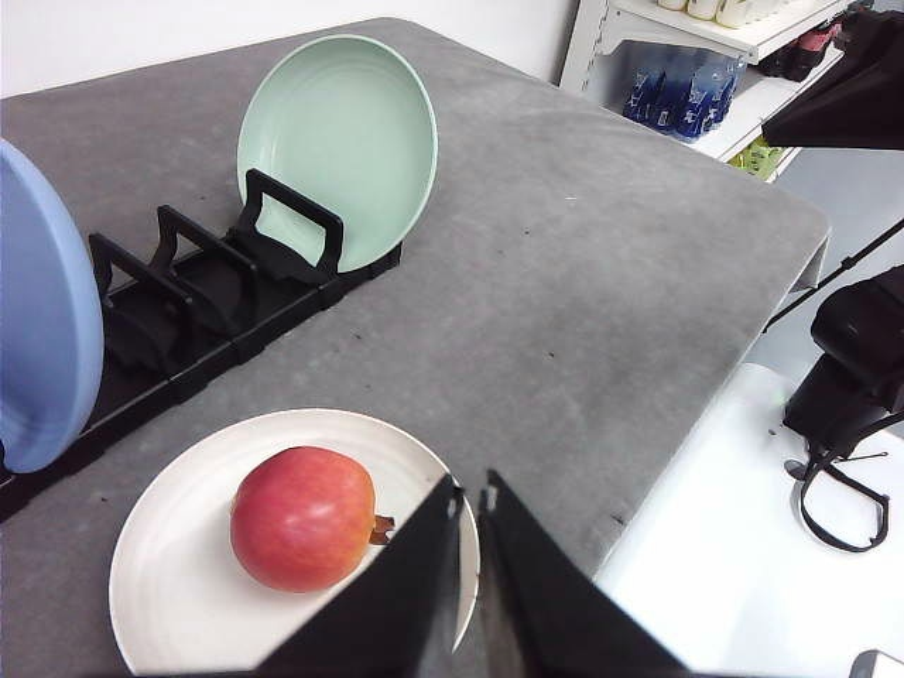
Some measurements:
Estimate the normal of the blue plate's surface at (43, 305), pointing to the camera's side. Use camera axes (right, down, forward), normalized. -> (-0.64, 0.24, -0.73)
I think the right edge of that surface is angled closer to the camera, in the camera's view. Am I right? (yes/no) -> Yes
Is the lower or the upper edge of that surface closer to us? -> The upper edge
